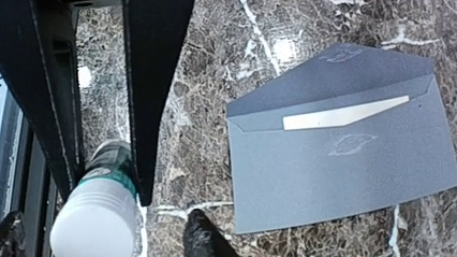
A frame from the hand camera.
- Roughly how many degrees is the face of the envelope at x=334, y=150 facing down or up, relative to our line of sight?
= 10 deg up
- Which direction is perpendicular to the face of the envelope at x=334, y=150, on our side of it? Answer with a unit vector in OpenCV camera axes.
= [-0.09, -0.24, -0.97]
